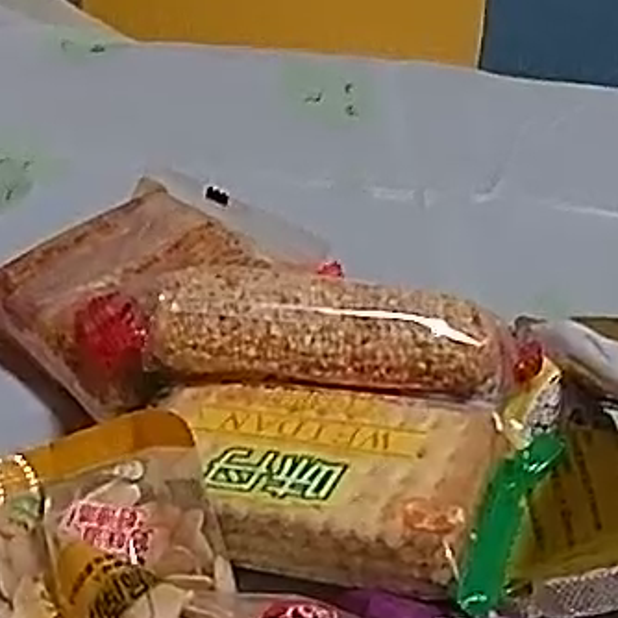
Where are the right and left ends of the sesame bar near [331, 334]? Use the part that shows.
[517, 352] and [146, 319]
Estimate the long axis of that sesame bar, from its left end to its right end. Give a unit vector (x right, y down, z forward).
[0.99, 0.09, 0.14]
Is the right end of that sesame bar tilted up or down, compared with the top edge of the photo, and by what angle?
5° down.
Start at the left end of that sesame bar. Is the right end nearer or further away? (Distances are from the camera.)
Further away.
